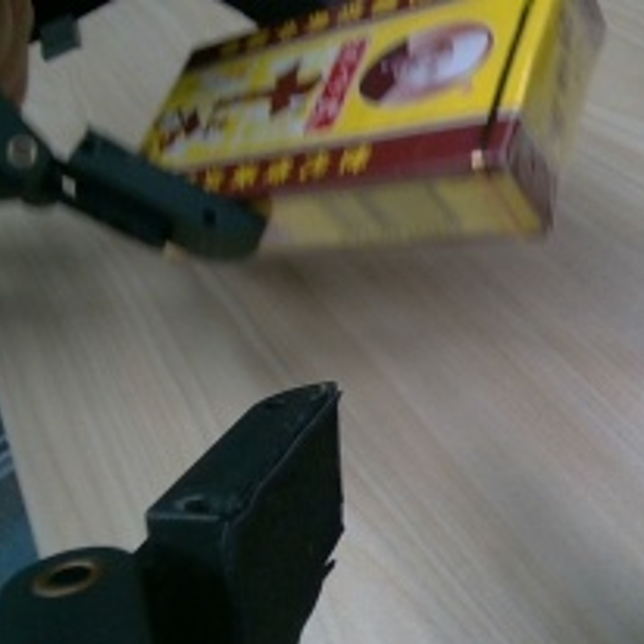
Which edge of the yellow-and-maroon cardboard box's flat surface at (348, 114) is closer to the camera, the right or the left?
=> The right edge
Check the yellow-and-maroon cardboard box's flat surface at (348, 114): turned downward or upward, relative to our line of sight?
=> Upward
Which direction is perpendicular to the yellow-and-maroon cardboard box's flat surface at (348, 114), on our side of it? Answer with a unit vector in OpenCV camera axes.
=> [-0.62, -0.46, -0.63]
